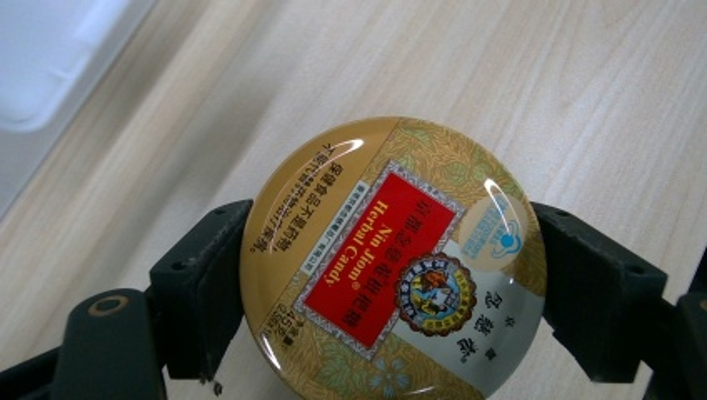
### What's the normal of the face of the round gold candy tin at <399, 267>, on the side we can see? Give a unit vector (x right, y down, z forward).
(0.01, -0.10, -0.99)

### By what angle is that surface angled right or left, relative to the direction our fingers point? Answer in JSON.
{"direction": "right", "degrees": 1}

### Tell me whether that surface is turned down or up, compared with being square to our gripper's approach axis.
up

